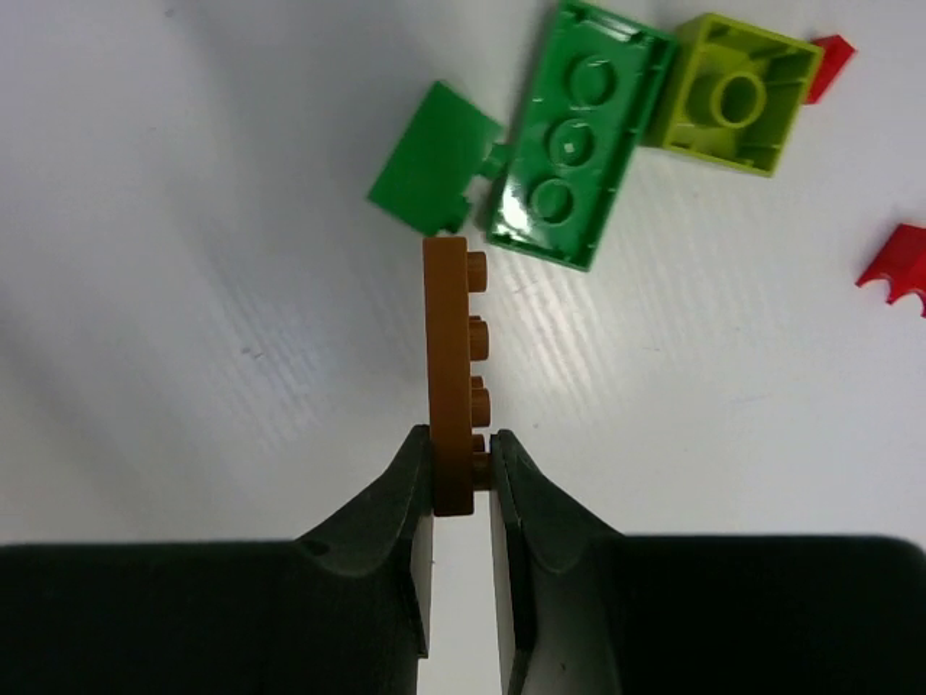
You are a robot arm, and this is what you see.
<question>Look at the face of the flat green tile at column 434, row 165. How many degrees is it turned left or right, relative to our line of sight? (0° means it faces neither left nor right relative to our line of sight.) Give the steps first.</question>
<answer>Normal (right, down, forward): [0.06, 0.36, -0.93]
Result: 1 deg right.</answer>
